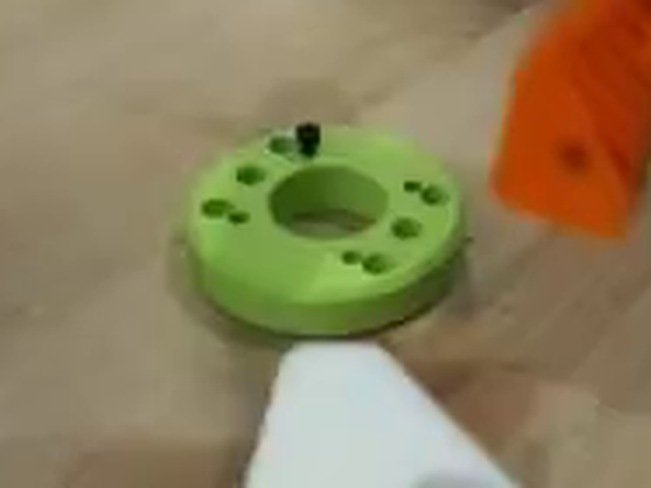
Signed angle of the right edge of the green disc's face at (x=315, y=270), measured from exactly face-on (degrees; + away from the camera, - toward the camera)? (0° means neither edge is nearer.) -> -3
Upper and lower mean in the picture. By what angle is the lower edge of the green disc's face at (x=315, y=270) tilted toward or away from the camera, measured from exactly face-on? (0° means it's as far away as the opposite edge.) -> toward the camera by 48 degrees
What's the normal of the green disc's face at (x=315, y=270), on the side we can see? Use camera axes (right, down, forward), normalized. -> x=-0.03, y=-0.75, z=-0.66
